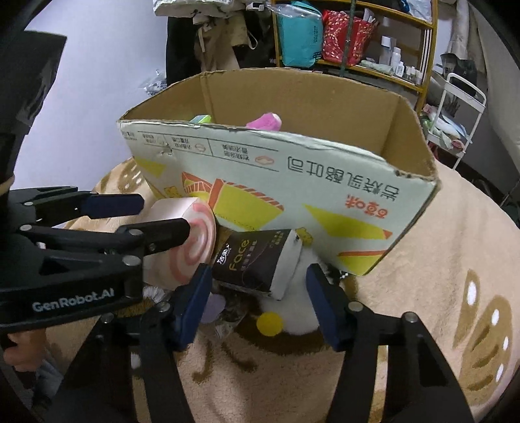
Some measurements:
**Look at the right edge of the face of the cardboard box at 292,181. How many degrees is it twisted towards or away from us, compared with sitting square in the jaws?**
25 degrees towards

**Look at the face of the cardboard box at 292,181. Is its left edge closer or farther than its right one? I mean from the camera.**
farther

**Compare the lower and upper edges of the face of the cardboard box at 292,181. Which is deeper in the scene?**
lower

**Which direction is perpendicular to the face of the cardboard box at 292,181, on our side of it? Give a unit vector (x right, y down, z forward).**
(-0.42, 0.74, -0.52)

